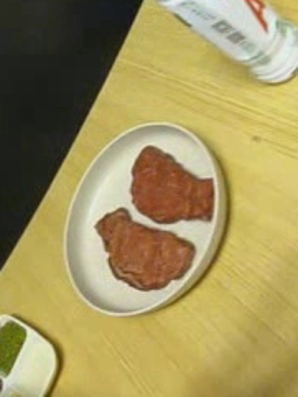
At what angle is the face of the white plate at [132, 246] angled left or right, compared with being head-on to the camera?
42 degrees left
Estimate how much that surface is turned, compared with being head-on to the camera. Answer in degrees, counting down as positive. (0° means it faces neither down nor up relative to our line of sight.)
-14
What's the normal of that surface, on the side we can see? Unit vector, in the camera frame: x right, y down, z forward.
x=-0.64, y=-0.23, z=-0.73
